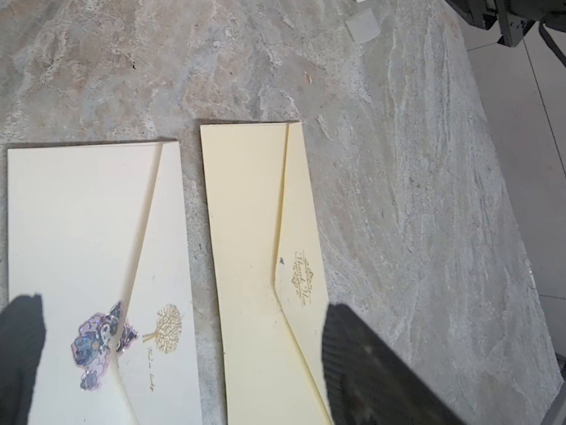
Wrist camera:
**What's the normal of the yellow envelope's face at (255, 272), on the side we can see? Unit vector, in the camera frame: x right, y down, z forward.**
x=0.72, y=0.00, z=-0.70

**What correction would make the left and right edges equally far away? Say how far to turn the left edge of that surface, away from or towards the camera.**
turn it away from the camera by 42 degrees

